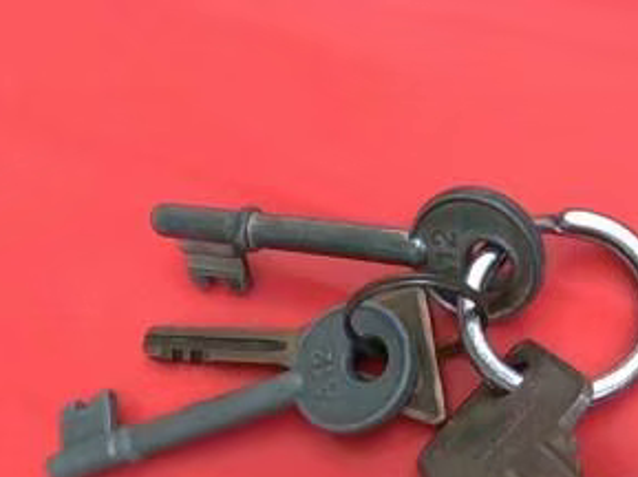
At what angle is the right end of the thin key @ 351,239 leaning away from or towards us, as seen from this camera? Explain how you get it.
Ends: right 546,233; left 154,245
Axis, left to right (right, down, forward): (0.86, -0.03, -0.51)
Result: Towards by 30 degrees.
